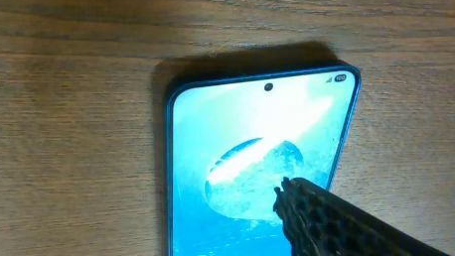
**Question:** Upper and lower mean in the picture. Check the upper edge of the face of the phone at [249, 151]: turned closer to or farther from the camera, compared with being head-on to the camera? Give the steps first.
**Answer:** Normal (right, down, forward): [0.37, 0.55, -0.75]
Result: Closer.

